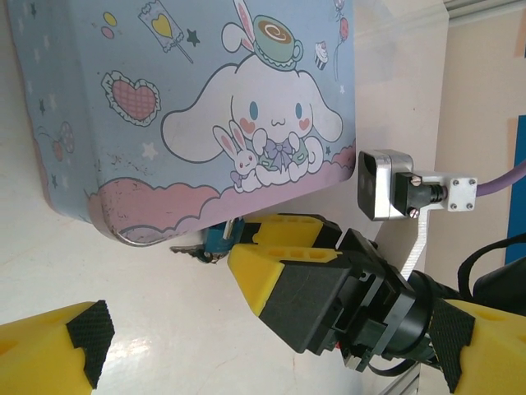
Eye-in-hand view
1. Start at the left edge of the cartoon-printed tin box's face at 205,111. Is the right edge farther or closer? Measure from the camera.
Farther
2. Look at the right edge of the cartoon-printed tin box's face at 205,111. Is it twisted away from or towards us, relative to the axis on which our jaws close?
Away from us
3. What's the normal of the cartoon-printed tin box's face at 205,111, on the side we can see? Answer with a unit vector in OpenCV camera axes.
x=0.74, y=0.06, z=-0.67
